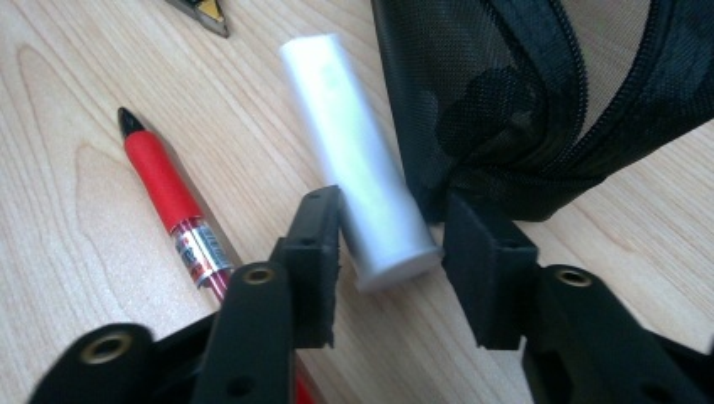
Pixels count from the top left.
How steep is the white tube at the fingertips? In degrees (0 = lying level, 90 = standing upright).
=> 3 deg
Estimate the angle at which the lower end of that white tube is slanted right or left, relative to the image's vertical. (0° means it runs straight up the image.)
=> 24 deg right
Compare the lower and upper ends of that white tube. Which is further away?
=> upper
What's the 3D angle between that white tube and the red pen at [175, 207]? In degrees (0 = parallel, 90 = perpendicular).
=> 14 deg
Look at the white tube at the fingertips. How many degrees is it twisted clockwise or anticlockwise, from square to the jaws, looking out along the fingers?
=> 28 deg anticlockwise
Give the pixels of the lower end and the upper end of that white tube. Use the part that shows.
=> [409, 278] and [300, 37]
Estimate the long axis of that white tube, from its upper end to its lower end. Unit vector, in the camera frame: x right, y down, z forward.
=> [0.38, 0.87, -0.31]
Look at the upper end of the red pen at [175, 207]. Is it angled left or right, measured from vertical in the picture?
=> left
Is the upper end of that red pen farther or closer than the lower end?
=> farther
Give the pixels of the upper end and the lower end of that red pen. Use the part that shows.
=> [121, 108] and [225, 297]
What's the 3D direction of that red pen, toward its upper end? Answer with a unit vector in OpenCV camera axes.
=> [-0.58, -0.74, 0.33]
